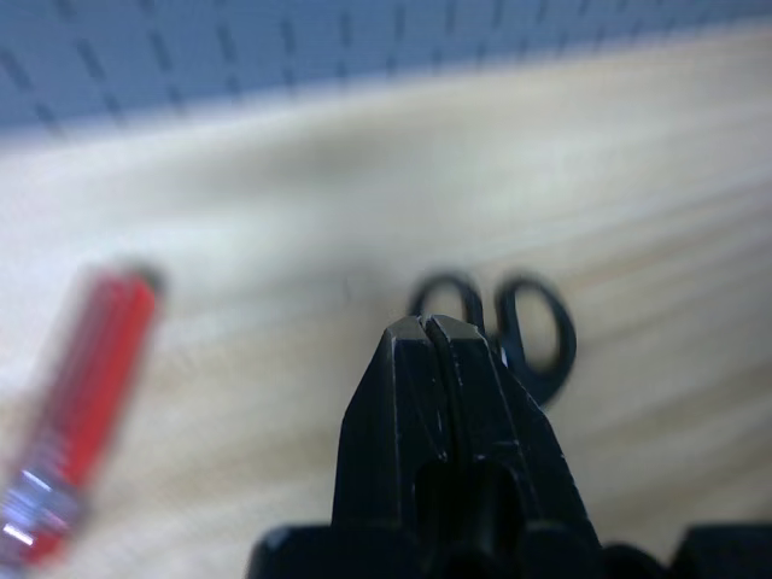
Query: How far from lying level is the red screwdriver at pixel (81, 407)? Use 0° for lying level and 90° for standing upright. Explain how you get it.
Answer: Ends: upper (133, 270); lower (14, 578)
Axis, lower to upper (right, down, forward): (0.16, -0.92, 0.36)
Up: (0.14, -0.39, -0.91)
Result: 3 degrees.
